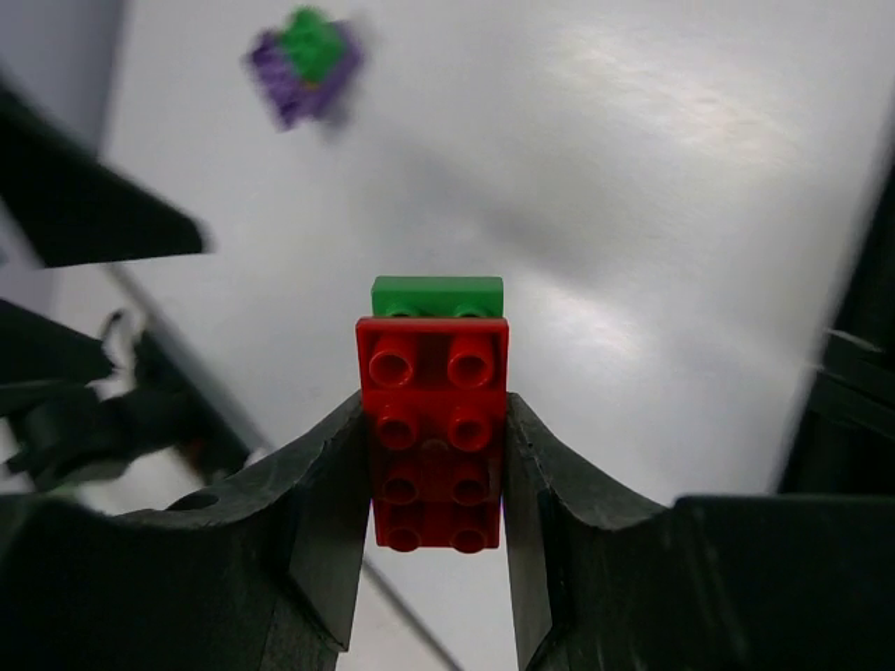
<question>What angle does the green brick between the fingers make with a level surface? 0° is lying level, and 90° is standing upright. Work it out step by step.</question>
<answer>Ends: right <502, 300>; left <372, 296>
Axis, left to right (right, down, forward): [1.00, 0.03, -0.08]
Up: [-0.59, 0.14, -0.80]
Result: 31°.</answer>
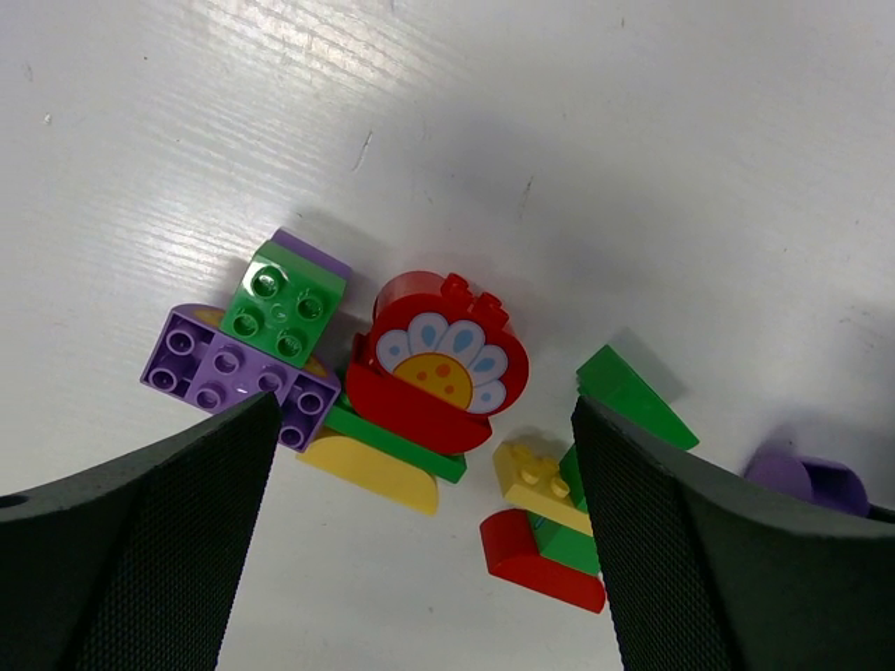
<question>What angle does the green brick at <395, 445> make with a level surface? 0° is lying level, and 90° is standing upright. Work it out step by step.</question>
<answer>Ends: right <463, 476>; left <328, 414>
Axis, left to right (right, down, forward): [0.85, 0.46, 0.27]
Up: [0.08, 0.37, -0.92]
Result: 1°.</answer>
